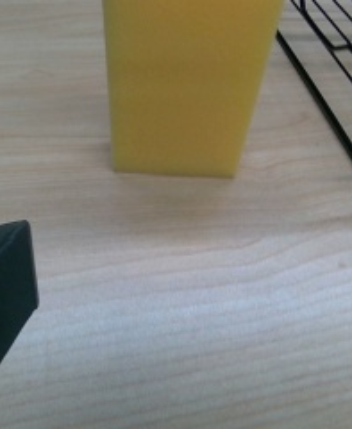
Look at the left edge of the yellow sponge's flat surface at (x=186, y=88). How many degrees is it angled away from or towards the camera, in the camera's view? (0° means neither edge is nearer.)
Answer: towards by 2 deg
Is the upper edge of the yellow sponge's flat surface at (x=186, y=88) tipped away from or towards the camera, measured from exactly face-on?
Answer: towards
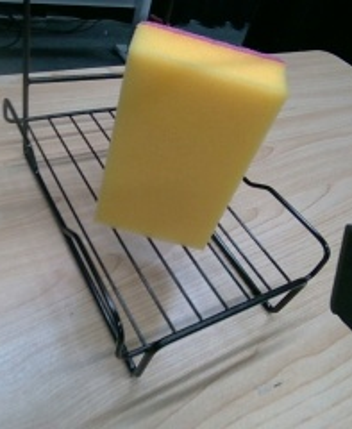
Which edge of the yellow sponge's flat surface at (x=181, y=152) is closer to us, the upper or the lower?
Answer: upper
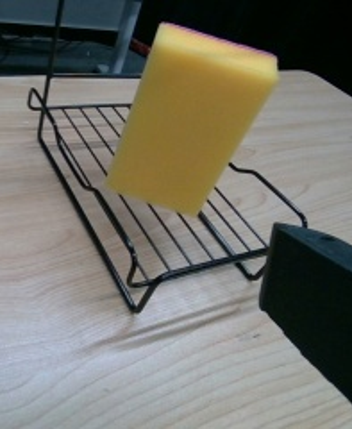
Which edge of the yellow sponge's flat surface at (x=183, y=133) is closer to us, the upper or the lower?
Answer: upper
